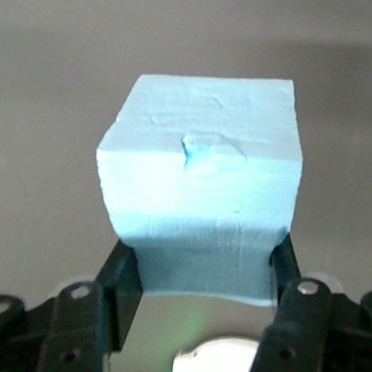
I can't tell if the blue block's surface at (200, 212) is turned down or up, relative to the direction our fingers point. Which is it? down
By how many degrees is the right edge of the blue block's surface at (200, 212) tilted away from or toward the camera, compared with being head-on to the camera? 10° toward the camera
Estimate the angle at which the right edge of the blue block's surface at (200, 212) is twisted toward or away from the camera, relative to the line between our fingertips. 5° toward the camera
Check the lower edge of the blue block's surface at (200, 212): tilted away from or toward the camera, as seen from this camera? away from the camera
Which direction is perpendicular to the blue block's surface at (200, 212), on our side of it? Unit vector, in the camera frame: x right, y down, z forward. x=-0.17, y=0.59, z=-0.79
